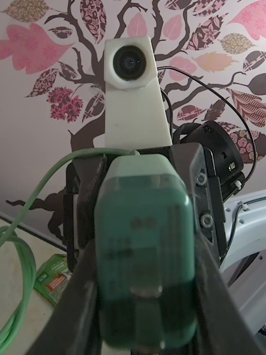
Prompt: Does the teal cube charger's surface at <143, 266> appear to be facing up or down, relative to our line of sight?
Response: Down

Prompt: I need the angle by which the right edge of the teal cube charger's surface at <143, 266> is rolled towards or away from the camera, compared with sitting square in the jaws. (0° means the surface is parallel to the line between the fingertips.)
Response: 0 deg

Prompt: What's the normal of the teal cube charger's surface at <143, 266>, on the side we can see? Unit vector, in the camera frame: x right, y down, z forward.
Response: x=-0.01, y=0.22, z=-0.98

